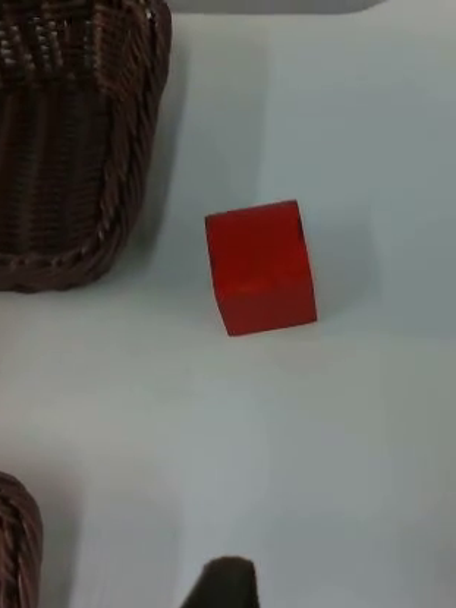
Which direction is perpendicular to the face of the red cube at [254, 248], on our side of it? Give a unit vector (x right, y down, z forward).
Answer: (-0.15, -0.46, -0.87)
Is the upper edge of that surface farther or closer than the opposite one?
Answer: Farther.
